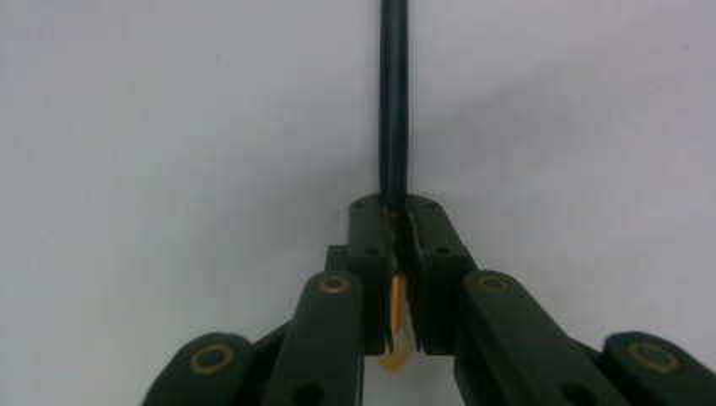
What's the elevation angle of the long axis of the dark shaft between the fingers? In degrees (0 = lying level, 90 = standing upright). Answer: 1 degree
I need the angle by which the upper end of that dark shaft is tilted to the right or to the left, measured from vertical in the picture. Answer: 1 degree to the right
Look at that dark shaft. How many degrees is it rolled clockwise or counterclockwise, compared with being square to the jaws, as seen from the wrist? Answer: 0 degrees
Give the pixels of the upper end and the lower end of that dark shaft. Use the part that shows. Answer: [395, 0] and [392, 210]
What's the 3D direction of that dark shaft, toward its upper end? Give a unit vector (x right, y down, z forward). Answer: x=0.00, y=-0.99, z=-0.17
